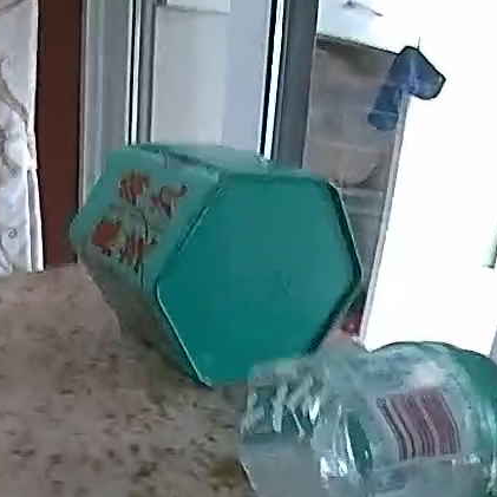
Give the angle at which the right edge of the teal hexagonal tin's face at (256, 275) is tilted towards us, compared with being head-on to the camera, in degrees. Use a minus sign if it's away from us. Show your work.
Normal (right, down, forward): (0.55, 0.24, -0.80)
Result: -36
